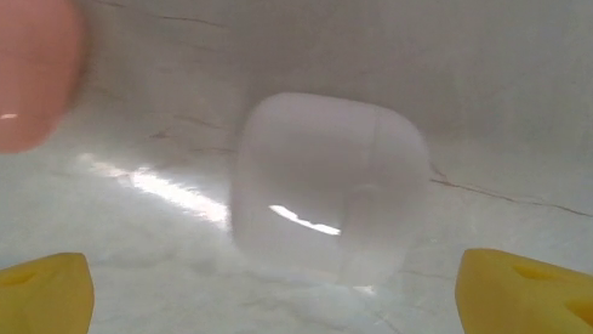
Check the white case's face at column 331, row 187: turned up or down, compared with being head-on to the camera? down
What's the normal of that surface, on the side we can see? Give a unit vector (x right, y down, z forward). [-0.02, 0.38, -0.92]
